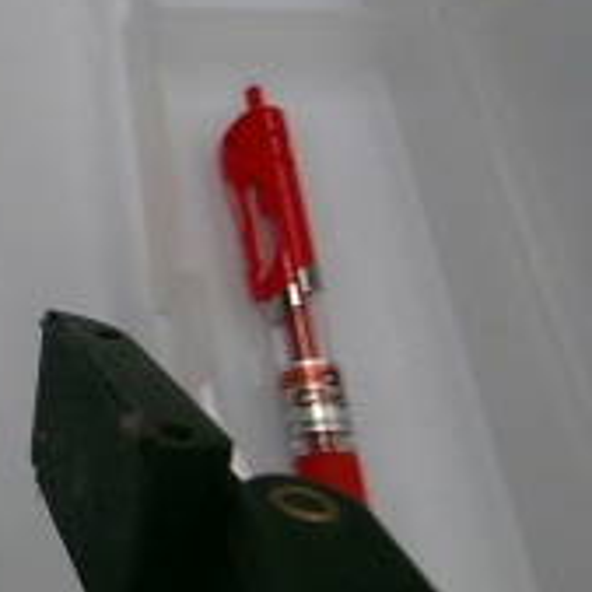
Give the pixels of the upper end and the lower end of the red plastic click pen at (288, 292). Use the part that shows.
(240, 92) and (336, 500)
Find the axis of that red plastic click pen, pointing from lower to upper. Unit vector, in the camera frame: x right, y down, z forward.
[-0.19, -0.91, 0.36]
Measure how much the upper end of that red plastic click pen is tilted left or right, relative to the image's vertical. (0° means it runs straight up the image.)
Left by 13°.
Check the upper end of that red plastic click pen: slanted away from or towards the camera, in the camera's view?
Away from the camera.
